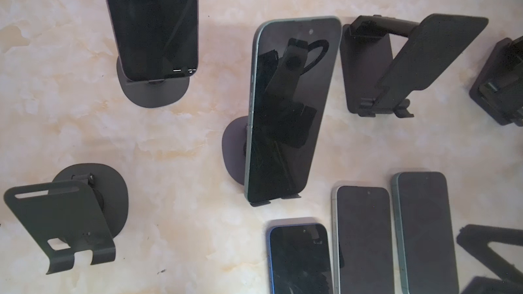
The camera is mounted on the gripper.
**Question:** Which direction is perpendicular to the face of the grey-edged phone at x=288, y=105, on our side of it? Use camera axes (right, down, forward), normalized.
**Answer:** x=0.47, y=0.37, z=-0.80

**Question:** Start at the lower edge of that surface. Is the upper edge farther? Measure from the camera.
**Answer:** no

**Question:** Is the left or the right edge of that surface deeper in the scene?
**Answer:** the right edge

